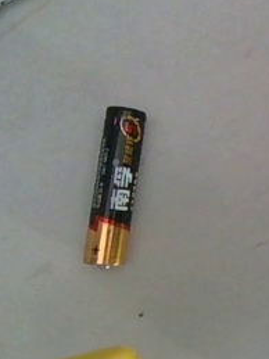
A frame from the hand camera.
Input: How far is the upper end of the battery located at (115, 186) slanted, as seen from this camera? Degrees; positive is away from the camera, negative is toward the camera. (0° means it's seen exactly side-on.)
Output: 0
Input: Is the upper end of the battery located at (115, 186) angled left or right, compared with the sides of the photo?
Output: Right
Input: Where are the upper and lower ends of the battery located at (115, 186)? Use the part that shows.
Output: (127, 107) and (102, 268)
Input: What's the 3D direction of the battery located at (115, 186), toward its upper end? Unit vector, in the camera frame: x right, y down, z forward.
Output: [0.13, -0.99, 0.02]
